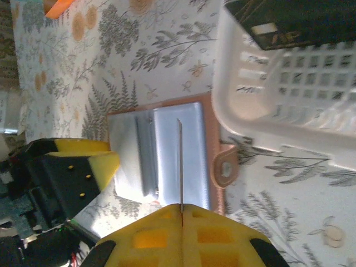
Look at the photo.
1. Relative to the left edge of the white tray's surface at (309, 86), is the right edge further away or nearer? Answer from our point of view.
Nearer
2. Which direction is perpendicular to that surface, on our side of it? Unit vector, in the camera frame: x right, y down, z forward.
(-0.70, 0.13, -0.71)
